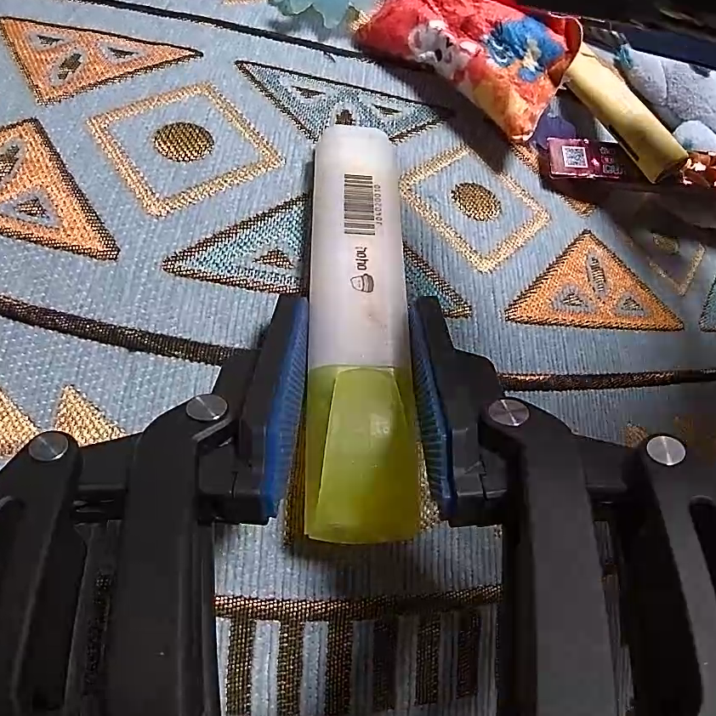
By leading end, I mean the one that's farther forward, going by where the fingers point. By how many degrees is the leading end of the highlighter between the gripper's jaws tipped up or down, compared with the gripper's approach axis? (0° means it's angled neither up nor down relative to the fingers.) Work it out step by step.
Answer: Ends: upper x=353, y=125; lower x=363, y=543
Axis, lower to upper (right, down, forward): (-0.02, -0.91, 0.40)
Fingers: (-0.02, -0.57, 0.82)
Result: up by 31 degrees
